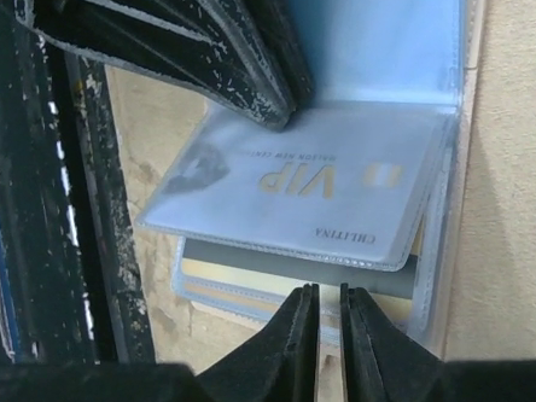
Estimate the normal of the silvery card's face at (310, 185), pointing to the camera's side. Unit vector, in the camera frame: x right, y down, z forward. (-0.39, -0.57, -0.72)
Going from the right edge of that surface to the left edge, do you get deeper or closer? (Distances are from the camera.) Deeper.
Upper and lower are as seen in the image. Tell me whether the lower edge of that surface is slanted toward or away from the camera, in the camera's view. Toward.
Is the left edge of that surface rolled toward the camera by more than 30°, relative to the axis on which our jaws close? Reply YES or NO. NO
